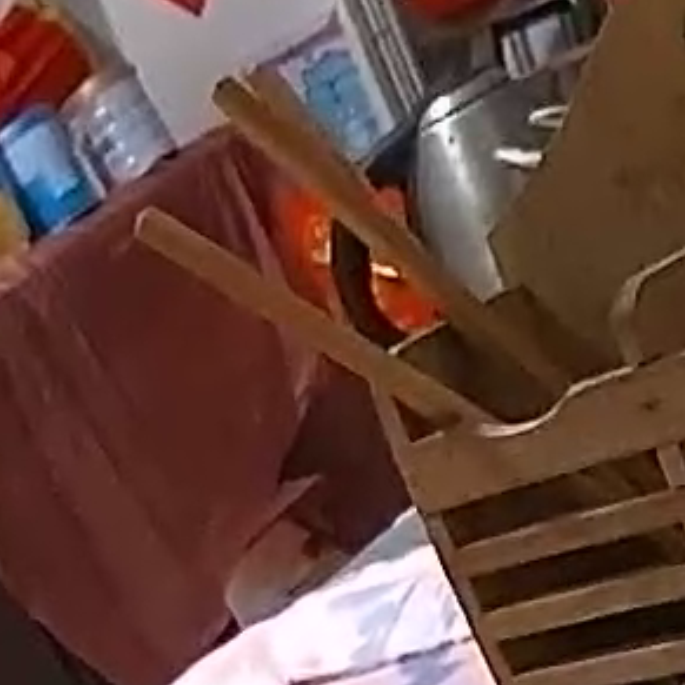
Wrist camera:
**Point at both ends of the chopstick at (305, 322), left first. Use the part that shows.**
(138, 216) and (476, 428)

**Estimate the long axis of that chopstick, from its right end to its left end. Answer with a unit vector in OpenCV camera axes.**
x=-0.85, y=-0.52, z=-0.11

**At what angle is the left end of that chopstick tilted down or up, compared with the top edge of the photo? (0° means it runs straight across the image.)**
Up by 32°.

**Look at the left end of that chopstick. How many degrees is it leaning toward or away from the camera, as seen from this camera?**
Toward the camera by 4°.

